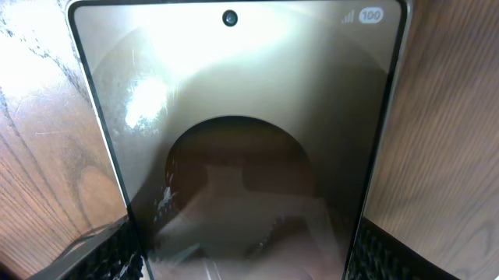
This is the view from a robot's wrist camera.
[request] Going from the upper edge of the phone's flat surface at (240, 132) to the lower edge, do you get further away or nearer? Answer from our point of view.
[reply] further away
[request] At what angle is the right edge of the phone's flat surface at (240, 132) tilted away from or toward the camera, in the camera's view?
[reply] toward by 5 deg
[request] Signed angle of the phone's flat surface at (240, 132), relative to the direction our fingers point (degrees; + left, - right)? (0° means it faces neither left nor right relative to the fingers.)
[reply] 3
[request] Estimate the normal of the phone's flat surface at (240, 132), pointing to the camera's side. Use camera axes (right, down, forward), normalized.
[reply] [-0.05, 0.43, -0.90]
